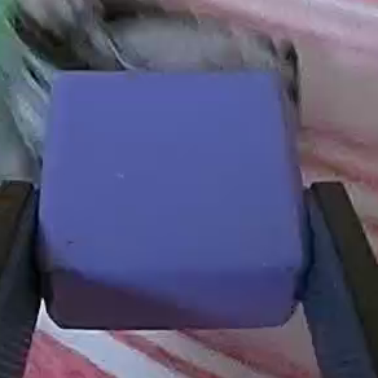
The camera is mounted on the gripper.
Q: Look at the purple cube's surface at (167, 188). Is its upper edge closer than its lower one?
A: No
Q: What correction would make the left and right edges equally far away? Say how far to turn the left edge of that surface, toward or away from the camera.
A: Turn it toward the camera by 5°
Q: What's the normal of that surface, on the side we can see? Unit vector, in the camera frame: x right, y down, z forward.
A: x=-0.06, y=-0.49, z=-0.87
